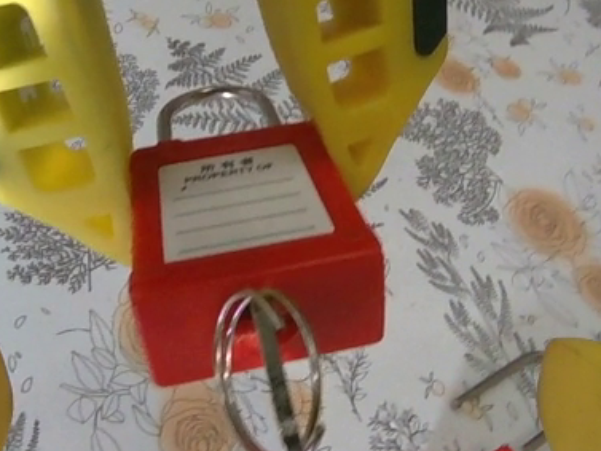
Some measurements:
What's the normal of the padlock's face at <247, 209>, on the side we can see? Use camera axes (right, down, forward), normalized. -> x=-0.06, y=-0.79, z=-0.61
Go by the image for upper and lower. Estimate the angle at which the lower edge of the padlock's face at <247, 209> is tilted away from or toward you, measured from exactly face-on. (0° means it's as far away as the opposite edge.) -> toward me by 54 degrees
